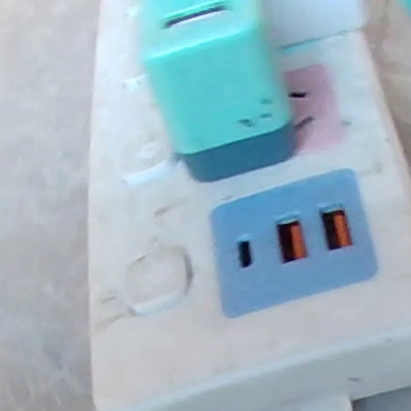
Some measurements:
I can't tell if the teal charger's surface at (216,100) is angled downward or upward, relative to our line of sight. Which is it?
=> Downward.
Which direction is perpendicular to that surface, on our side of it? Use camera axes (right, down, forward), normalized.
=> x=0.07, y=0.73, z=-0.68
